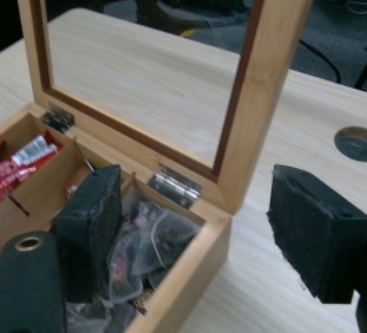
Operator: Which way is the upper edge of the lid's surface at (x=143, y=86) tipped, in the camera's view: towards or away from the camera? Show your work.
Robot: Normal (right, down, forward): [-0.54, 0.39, -0.74]
Result: towards
